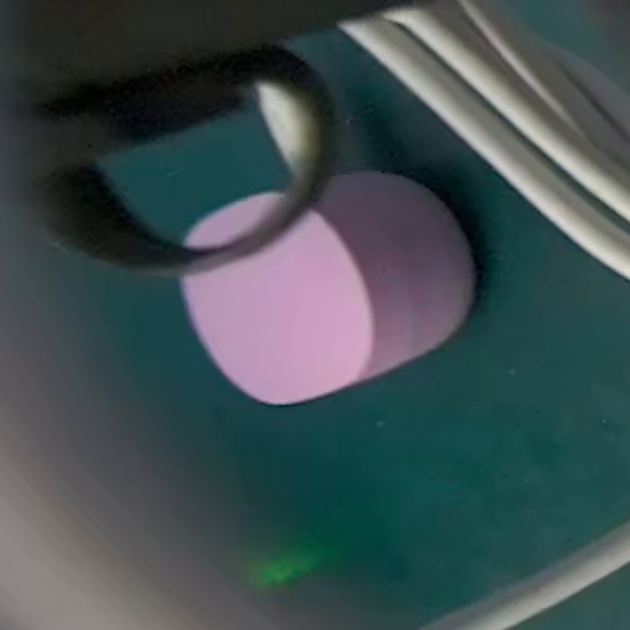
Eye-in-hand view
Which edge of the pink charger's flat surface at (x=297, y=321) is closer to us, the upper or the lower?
The upper edge

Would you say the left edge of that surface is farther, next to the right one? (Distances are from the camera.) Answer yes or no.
Yes

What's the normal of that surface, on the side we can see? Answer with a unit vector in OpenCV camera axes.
x=-0.84, y=0.21, z=-0.50

